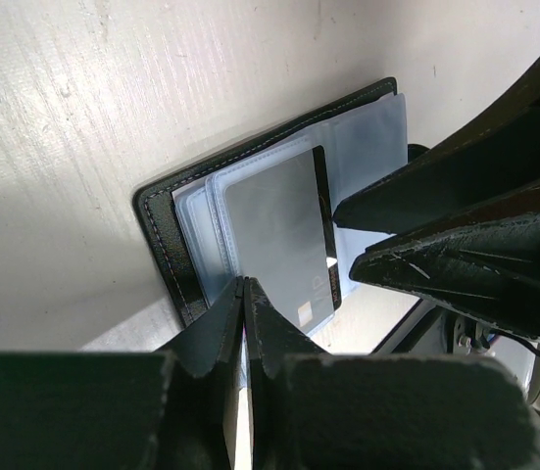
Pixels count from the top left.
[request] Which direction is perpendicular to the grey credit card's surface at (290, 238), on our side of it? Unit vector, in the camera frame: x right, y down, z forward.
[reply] x=0.67, y=0.19, z=-0.72
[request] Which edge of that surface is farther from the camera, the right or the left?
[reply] The right edge.
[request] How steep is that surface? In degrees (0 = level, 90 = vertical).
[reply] 3°.
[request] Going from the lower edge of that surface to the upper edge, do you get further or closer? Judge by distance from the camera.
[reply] Closer.
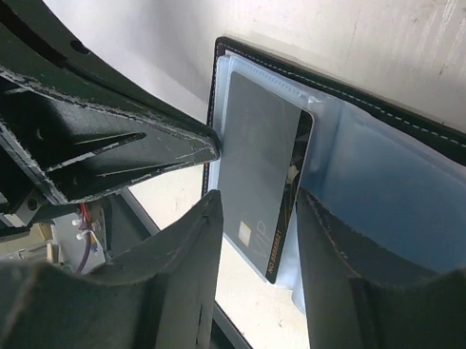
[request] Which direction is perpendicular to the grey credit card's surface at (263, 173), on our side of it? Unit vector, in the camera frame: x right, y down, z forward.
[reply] x=-0.81, y=0.20, z=-0.55
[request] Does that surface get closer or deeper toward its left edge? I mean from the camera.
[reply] Deeper.
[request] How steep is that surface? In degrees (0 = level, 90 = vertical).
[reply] 2°.
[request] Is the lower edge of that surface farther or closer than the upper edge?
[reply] Farther.
